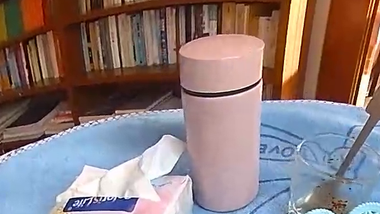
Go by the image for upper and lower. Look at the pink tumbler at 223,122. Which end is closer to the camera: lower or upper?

upper

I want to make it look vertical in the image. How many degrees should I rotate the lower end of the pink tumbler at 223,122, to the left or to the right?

turn it left by 1 degree

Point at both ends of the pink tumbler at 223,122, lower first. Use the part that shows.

227,211 and 223,34

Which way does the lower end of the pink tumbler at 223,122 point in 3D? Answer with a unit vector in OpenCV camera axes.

[0.11, 0.87, 0.48]

